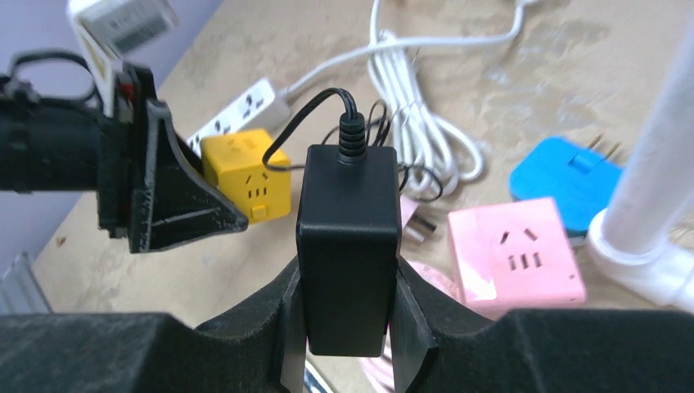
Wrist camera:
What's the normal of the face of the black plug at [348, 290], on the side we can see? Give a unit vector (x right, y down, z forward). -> x=-0.06, y=0.60, z=-0.80
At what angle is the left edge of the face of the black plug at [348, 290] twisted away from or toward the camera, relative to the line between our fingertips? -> away from the camera by 3°
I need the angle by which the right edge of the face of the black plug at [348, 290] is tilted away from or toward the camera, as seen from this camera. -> toward the camera by 5°
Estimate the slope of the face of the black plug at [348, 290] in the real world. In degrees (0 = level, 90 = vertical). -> 66°
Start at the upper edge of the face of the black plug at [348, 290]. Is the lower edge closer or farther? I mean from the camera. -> farther
